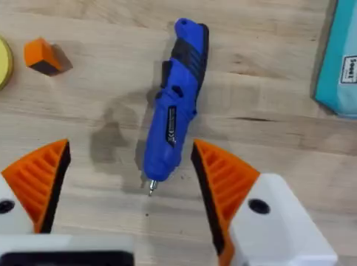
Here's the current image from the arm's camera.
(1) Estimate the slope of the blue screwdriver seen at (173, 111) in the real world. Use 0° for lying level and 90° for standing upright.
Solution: 3 degrees
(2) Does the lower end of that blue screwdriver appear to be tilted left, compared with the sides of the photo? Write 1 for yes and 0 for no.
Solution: 1
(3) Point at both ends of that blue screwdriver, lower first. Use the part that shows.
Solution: (150, 195) and (199, 21)
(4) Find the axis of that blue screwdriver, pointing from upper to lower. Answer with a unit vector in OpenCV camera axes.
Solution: x=-0.27, y=0.96, z=-0.02
